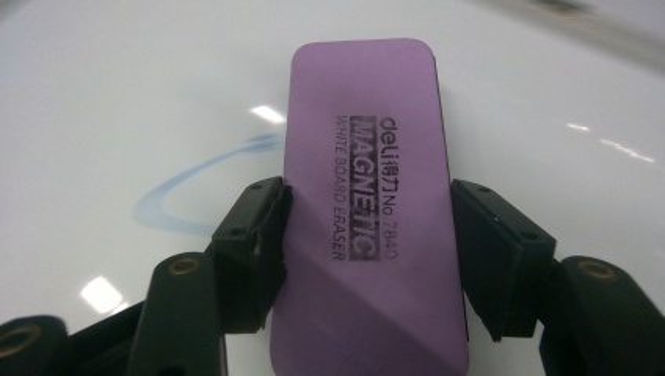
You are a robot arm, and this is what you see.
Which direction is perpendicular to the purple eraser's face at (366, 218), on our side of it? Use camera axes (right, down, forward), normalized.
x=-0.06, y=-0.32, z=-0.95
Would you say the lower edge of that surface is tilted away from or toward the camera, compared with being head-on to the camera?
toward
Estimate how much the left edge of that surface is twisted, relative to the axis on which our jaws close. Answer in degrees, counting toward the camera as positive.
-4
